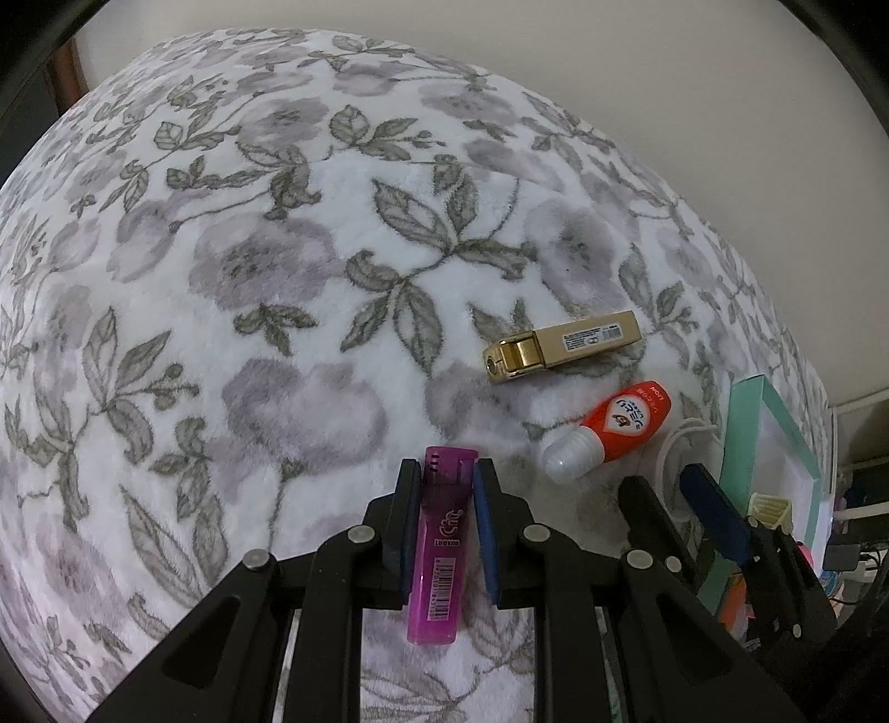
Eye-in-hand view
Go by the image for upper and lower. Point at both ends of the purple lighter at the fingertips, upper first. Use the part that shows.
(x=450, y=447) and (x=430, y=645)
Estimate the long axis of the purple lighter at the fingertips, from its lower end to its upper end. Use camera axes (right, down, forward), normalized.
[0.09, -0.95, 0.31]
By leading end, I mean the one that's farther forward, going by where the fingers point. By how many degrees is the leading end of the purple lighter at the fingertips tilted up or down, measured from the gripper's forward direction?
up by 60°
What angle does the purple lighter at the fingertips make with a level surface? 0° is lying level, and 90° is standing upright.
1°
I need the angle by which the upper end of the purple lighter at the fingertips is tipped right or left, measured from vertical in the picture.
right by 6°
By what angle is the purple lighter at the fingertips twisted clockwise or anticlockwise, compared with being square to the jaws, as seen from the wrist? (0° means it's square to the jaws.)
clockwise by 6°
